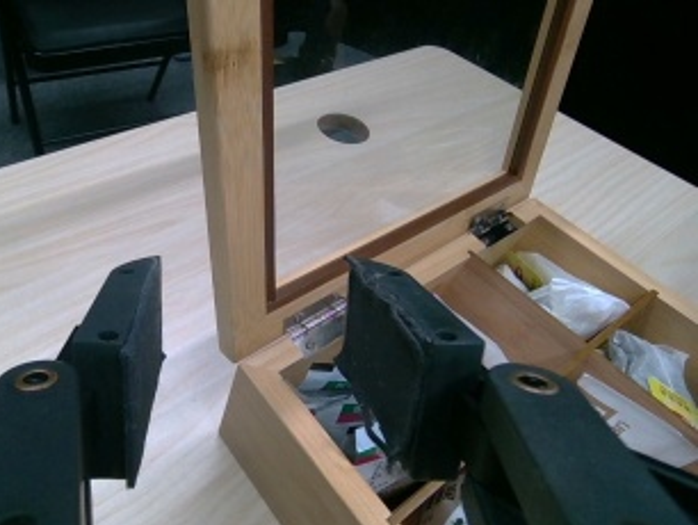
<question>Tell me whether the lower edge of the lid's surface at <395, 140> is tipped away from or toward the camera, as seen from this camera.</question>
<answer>Away</answer>
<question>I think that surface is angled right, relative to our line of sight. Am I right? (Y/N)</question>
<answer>Y</answer>
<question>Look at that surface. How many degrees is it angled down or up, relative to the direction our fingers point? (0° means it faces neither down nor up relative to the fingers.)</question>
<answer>Down by 14°</answer>
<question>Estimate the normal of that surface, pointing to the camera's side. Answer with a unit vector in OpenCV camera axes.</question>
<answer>x=0.74, y=0.41, z=-0.54</answer>
